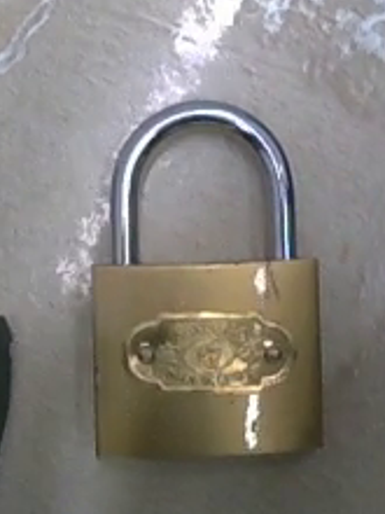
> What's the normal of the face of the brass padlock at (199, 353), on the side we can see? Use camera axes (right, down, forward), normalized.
x=0.01, y=0.01, z=-1.00
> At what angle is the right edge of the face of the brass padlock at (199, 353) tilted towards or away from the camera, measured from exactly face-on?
Away from the camera by 1 degree.
